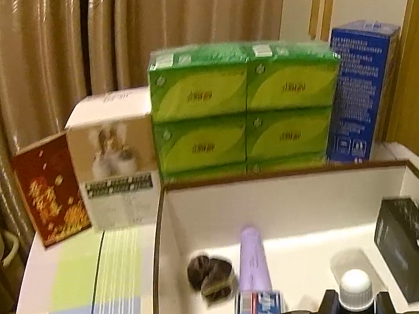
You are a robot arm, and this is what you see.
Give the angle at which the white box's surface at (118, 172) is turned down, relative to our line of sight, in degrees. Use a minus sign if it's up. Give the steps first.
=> Normal (right, down, forward): [0.10, 0.46, -0.88]
Result: 30
